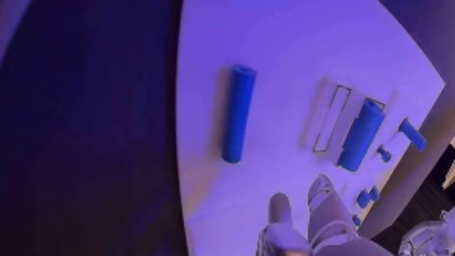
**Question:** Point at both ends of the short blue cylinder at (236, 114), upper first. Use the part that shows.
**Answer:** (245, 66) and (230, 162)

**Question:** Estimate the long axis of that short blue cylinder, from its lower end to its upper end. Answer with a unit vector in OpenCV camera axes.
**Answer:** [0.11, -0.89, -0.44]

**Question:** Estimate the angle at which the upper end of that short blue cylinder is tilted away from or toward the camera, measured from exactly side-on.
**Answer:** 24° toward the camera

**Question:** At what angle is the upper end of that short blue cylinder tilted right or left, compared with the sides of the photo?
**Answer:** 8° right

